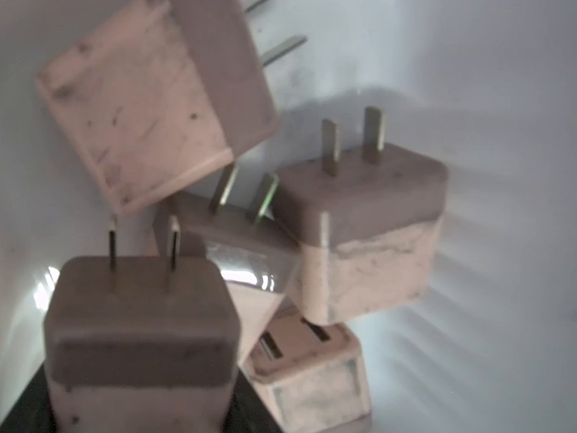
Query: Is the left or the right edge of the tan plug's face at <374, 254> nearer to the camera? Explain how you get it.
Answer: Normal (right, down, forward): [0.46, 0.47, -0.76]
Result: the left edge
